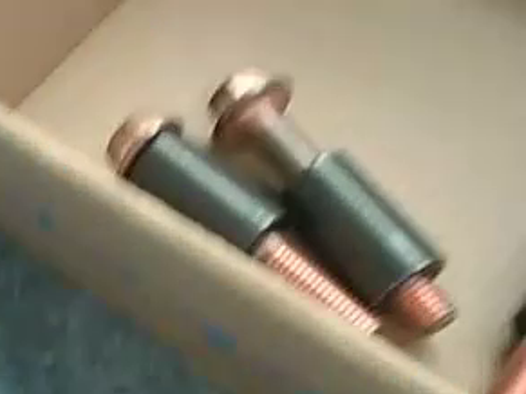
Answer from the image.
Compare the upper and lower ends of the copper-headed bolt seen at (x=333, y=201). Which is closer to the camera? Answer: lower
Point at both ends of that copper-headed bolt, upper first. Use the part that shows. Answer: (x=224, y=80) and (x=445, y=326)
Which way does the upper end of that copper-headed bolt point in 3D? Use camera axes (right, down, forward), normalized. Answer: x=-0.59, y=-0.69, z=0.42
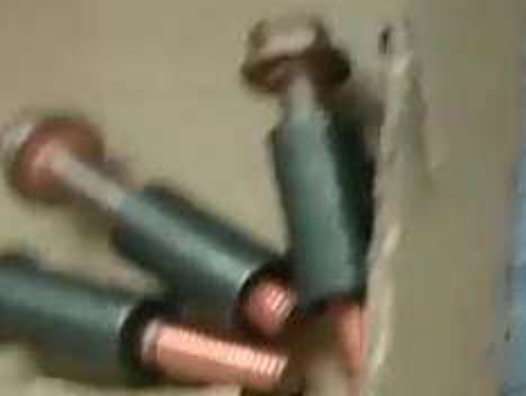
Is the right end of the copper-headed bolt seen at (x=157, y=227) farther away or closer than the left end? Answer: closer
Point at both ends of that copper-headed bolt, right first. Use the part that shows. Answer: (x=292, y=319) and (x=7, y=123)
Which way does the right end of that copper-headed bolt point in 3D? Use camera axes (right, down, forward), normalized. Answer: x=0.62, y=0.42, z=-0.66
